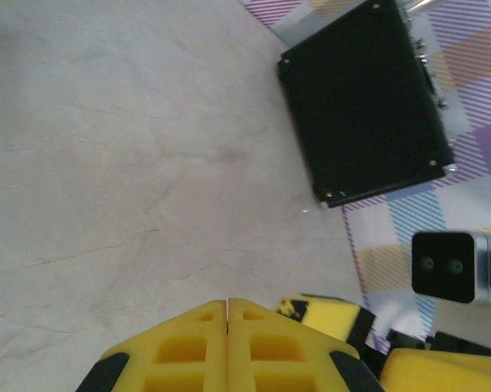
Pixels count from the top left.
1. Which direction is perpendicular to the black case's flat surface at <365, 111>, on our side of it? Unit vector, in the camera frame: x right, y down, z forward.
[-0.59, 0.07, -0.81]
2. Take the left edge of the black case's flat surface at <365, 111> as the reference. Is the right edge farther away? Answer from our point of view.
No
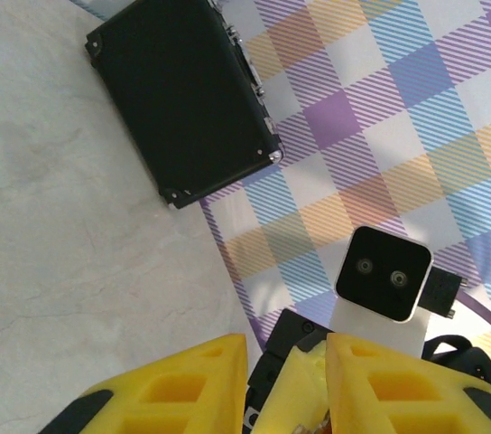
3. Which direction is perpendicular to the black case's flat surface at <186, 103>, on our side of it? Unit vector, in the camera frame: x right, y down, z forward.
[-0.31, 0.25, -0.92]
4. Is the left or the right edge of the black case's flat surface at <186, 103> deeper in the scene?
Left
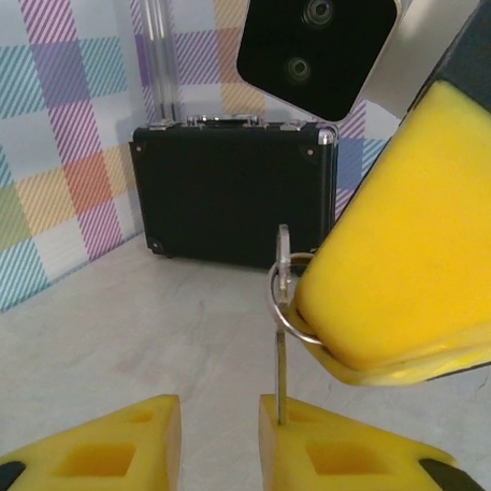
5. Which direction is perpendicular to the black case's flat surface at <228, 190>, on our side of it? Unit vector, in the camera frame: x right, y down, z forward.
[-0.35, 0.45, -0.82]
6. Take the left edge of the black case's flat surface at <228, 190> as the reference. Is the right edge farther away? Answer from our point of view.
No
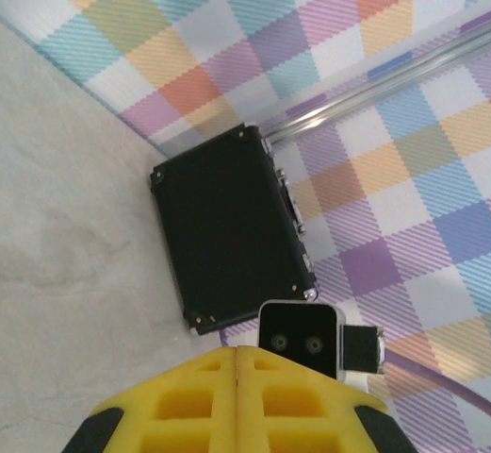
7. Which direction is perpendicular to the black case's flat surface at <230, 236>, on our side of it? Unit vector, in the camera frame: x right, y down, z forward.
[-0.36, -0.13, -0.92]
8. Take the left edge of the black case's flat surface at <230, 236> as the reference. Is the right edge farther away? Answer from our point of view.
No
